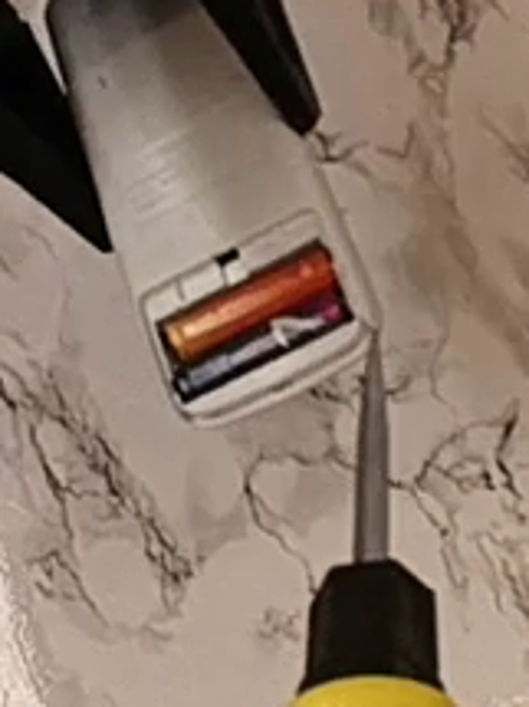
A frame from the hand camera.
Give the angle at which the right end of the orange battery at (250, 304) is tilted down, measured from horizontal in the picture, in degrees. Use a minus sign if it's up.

-27

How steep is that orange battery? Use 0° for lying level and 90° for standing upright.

15°

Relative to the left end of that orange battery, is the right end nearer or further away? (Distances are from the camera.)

Nearer

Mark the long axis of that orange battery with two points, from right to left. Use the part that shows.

(334, 262) and (167, 346)

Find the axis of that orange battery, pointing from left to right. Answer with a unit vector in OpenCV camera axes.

x=0.87, y=-0.43, z=-0.25

